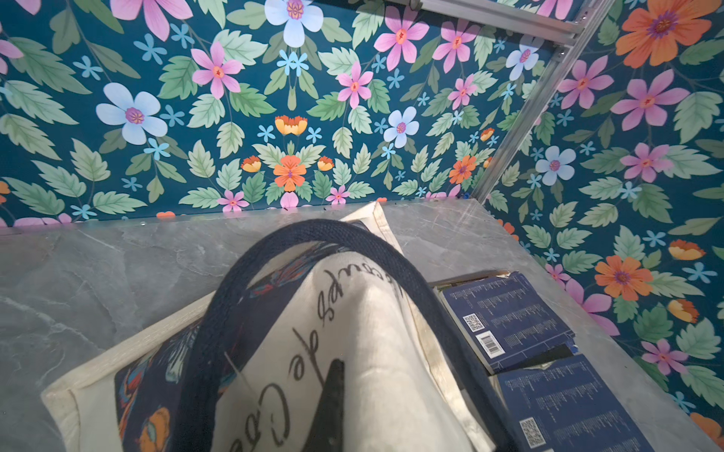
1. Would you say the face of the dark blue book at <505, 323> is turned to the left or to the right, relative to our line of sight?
to the right
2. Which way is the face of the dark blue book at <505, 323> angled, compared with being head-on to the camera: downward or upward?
upward
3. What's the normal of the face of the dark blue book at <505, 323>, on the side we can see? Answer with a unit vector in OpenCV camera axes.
(0.19, -0.72, -0.66)
